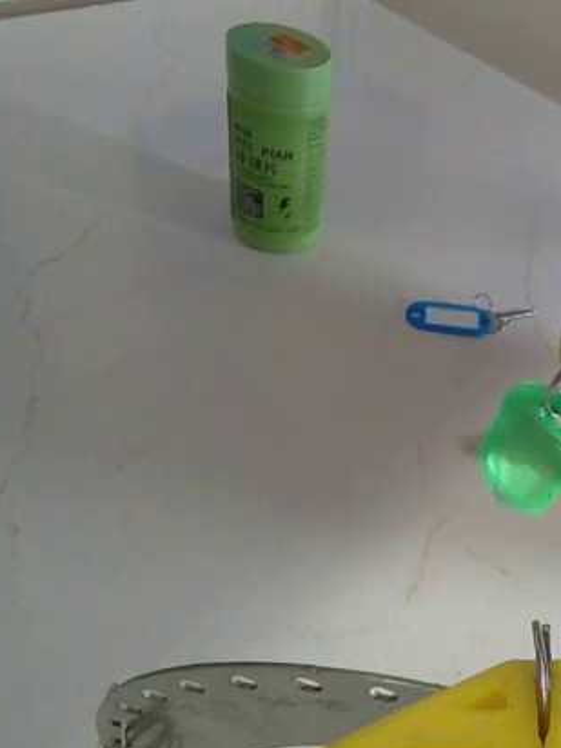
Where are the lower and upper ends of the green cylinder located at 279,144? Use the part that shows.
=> 277,252 and 280,25
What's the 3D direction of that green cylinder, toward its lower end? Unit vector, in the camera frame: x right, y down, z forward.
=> x=-0.02, y=0.72, z=0.70
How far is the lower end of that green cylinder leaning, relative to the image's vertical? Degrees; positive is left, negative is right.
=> 1
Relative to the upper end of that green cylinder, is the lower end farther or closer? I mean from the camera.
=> farther
